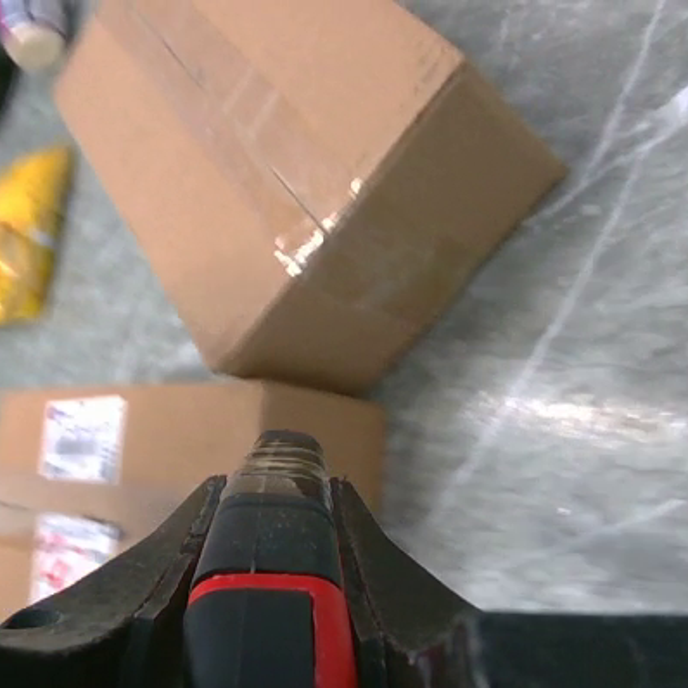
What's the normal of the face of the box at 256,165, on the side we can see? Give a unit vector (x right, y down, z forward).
(-0.59, -0.20, -0.78)
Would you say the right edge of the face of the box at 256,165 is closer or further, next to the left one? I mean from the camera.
closer
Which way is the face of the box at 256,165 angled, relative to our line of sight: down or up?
up
